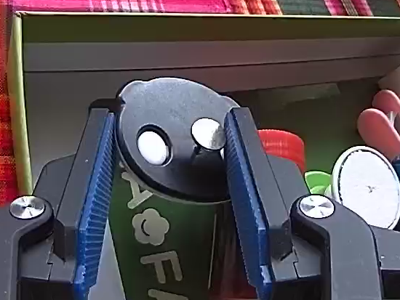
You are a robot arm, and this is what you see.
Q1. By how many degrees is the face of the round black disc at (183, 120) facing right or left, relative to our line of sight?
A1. 23° right

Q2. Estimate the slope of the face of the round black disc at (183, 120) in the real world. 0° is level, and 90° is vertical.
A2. 4°

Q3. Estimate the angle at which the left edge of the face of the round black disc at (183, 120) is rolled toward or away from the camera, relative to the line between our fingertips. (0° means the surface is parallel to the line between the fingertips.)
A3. 18° toward

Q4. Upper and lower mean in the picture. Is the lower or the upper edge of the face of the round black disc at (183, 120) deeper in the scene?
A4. upper

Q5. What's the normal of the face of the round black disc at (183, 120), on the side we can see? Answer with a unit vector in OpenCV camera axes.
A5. (0.38, -0.39, -0.84)

